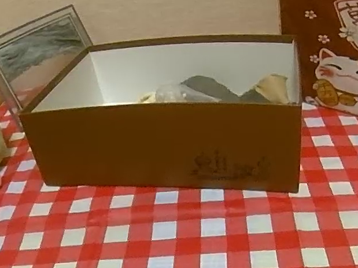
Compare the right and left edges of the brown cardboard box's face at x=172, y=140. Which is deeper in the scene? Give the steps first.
Normal (right, down, forward): (-0.21, 0.53, -0.82)
Result: left
